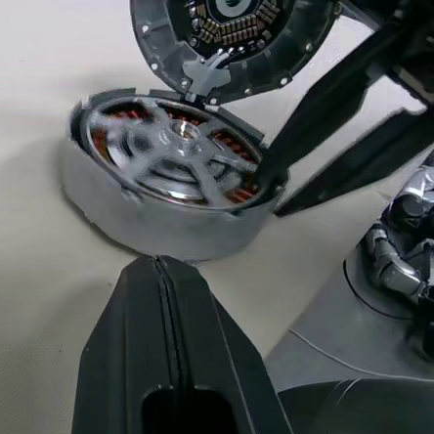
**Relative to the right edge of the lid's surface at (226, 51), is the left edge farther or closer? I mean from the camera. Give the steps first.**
Normal (right, down, forward): [-0.24, 0.68, -0.69]
Result: Farther

